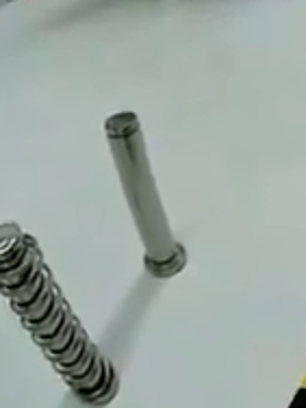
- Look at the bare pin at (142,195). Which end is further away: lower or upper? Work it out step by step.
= Ends: lower (172,275); upper (118,113)
Axis, upper to lower (right, down, forward): [0.27, 0.79, 0.56]
Result: Lower.
